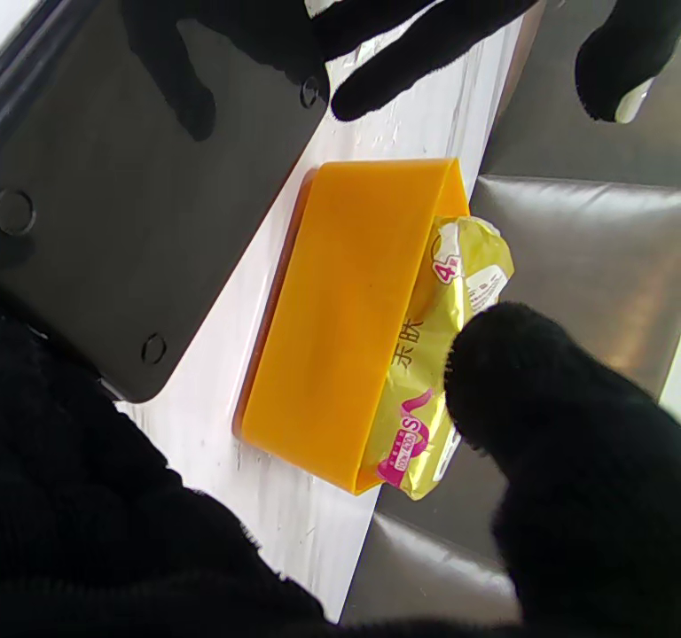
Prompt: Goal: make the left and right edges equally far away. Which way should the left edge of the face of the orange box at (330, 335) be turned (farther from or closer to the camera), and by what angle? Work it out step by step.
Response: Normal (right, down, forward): [-0.28, -0.17, -0.95]
Result: Turn it closer to the camera by 17°

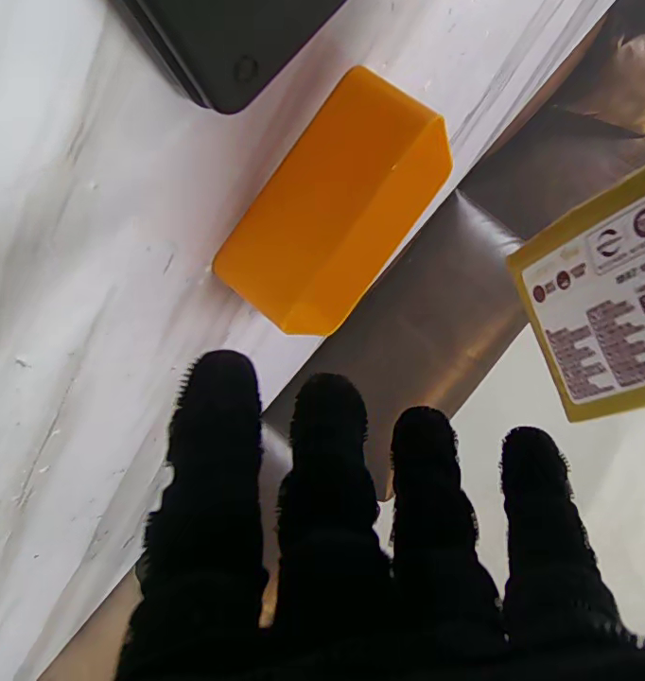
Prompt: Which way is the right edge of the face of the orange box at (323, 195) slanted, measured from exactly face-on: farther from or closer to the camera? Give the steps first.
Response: Normal (right, down, forward): [-0.32, -0.03, -0.95]
Result: Closer

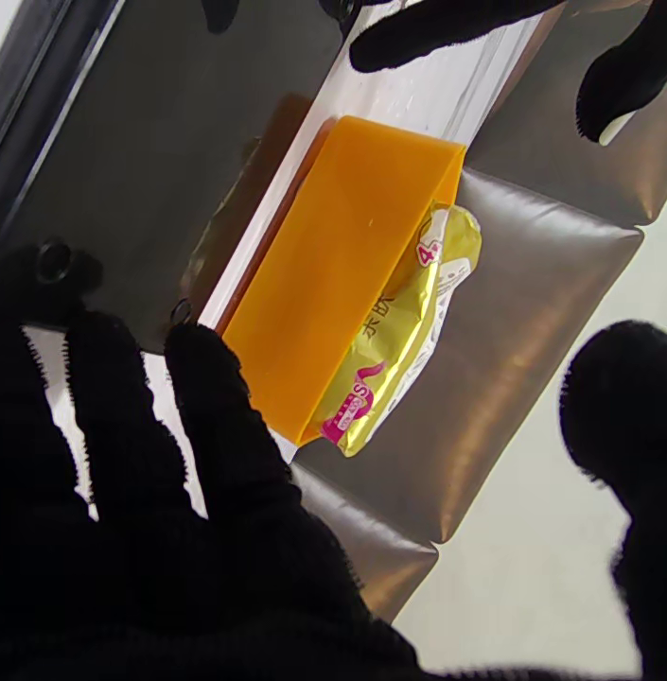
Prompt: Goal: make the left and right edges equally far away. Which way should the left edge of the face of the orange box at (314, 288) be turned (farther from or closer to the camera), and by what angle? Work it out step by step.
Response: Normal (right, down, forward): [-0.15, -0.11, -0.98]
Result: Turn it closer to the camera by 11°

